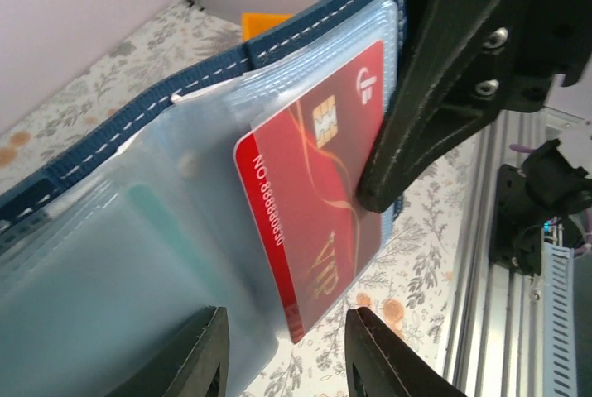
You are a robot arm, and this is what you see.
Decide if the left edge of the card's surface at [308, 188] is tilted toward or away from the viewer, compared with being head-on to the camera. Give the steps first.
Normal (right, down, forward): [0.73, 0.36, -0.58]
Result: Toward the viewer.
